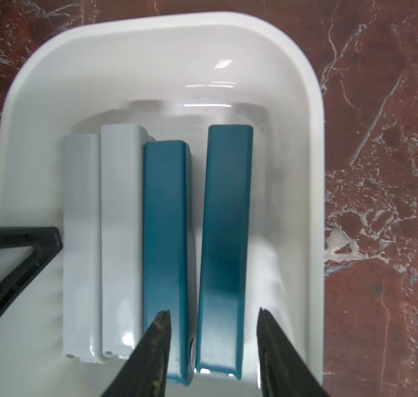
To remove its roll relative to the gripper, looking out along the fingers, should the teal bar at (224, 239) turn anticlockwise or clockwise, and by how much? turn it anticlockwise by 3 degrees
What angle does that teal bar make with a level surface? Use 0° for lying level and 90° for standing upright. 0 degrees
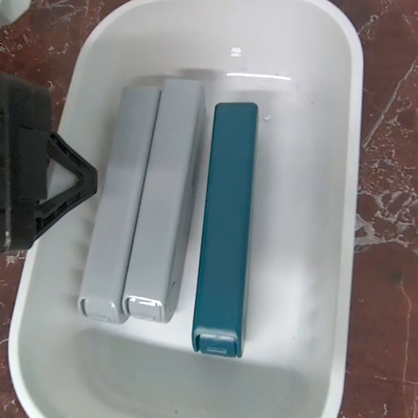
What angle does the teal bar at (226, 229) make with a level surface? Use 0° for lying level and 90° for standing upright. 1 degree
